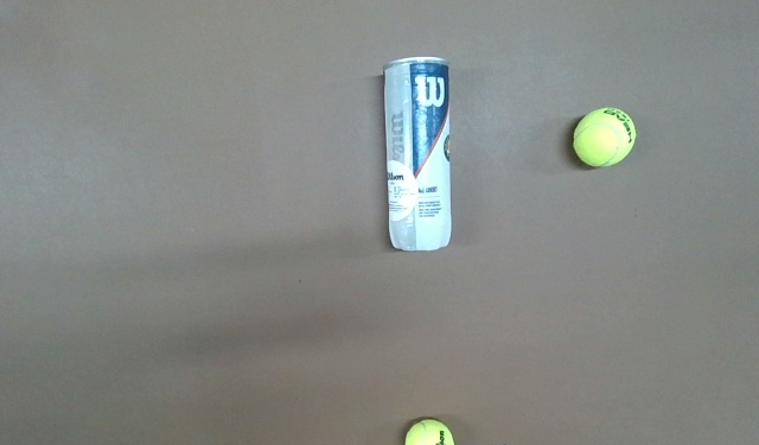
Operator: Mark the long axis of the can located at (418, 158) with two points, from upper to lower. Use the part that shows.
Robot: (411, 57) and (424, 250)
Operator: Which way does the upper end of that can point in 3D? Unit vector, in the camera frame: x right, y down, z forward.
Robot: x=-0.09, y=-0.99, z=-0.11
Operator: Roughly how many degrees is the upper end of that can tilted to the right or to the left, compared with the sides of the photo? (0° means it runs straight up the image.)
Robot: 4° left
